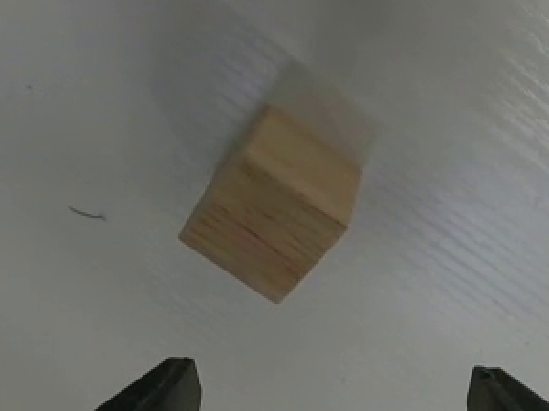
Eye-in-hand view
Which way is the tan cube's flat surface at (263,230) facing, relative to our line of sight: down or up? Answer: Down
